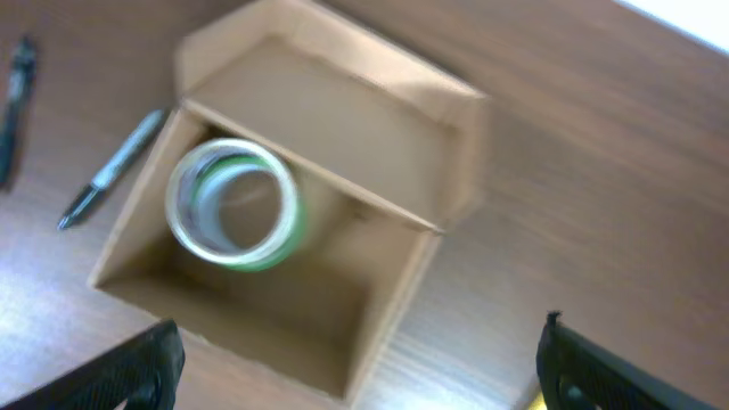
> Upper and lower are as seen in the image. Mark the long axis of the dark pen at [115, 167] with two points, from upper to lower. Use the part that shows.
[164, 110] and [60, 230]
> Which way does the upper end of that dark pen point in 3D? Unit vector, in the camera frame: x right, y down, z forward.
(0.64, -0.77, 0.05)
